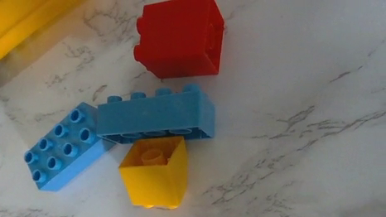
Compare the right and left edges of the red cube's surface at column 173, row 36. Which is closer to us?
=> right
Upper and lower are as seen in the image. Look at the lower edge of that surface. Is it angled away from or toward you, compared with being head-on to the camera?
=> toward
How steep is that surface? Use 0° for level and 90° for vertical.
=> 3°
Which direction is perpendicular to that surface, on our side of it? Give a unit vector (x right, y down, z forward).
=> x=-0.31, y=-0.21, z=-0.93
